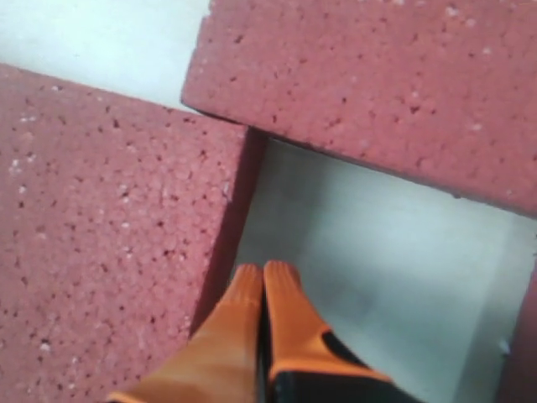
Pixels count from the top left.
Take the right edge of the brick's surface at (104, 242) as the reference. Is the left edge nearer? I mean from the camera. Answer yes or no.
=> No.
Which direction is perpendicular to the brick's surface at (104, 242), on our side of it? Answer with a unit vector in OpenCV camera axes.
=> [-0.10, 0.07, -0.99]
